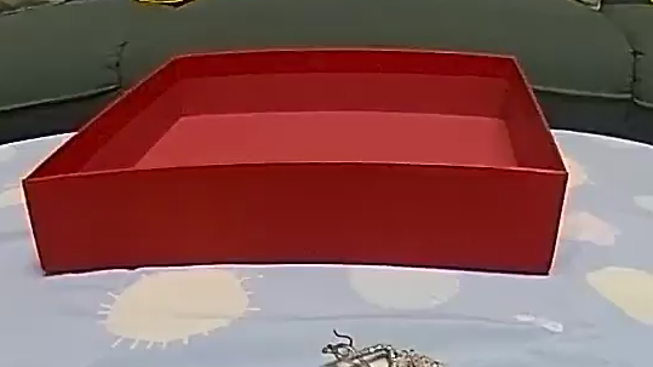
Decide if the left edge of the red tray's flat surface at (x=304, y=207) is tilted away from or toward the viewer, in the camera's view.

away from the viewer

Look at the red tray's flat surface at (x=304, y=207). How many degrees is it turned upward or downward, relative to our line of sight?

downward by 24 deg

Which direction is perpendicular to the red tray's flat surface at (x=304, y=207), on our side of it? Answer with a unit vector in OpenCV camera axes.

x=-0.12, y=0.38, z=-0.92

